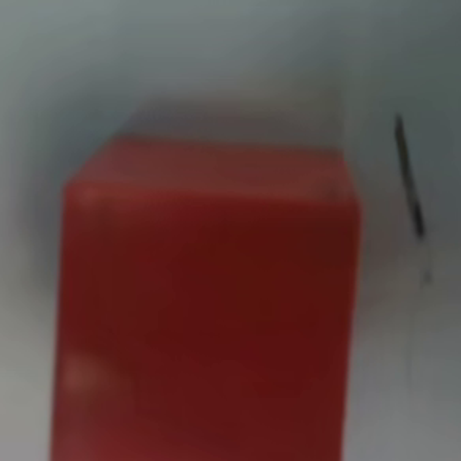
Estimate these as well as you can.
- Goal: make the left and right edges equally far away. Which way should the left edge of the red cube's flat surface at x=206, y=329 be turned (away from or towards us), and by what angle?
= turn it 2 degrees towards us
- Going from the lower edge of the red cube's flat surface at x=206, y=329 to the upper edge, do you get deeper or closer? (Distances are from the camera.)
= closer
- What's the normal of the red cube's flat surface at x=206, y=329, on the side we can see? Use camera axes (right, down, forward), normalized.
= x=-0.01, y=0.21, z=-0.98
